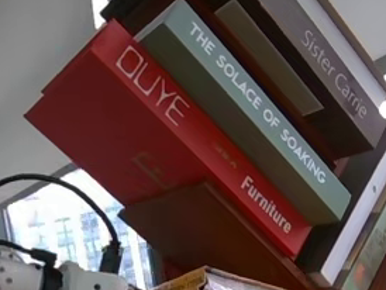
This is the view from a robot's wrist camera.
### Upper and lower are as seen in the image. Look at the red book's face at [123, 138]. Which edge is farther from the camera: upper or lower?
lower

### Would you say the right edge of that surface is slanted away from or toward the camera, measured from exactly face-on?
toward

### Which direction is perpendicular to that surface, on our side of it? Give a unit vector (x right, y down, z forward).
[-0.37, 0.67, -0.65]

